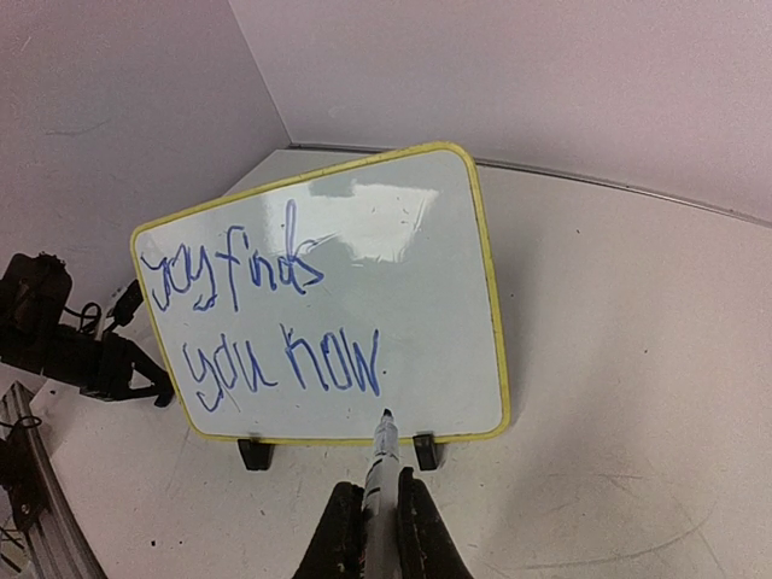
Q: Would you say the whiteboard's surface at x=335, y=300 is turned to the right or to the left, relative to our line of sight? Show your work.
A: Normal (right, down, forward): x=-0.22, y=0.28, z=-0.93
Result: Left
